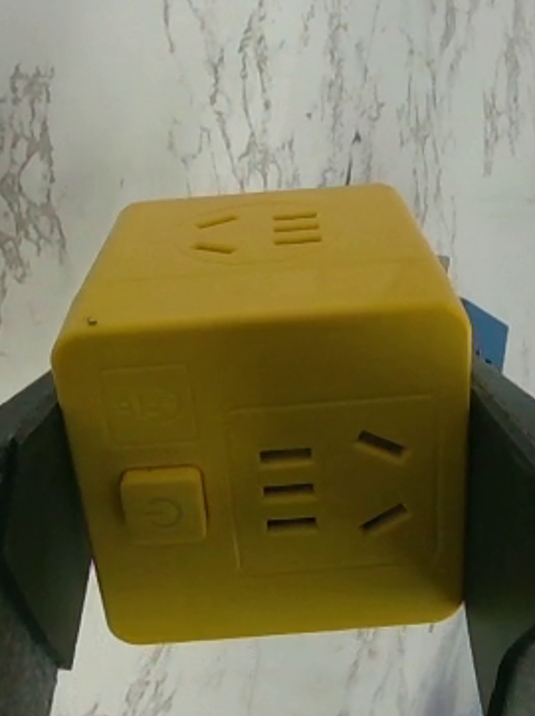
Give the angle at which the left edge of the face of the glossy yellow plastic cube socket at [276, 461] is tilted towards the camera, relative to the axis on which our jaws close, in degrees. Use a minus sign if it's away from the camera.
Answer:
2
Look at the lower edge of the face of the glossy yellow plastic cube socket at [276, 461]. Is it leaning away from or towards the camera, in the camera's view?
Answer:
Away
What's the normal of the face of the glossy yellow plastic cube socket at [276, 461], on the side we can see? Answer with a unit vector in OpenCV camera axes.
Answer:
x=0.02, y=0.42, z=-0.91
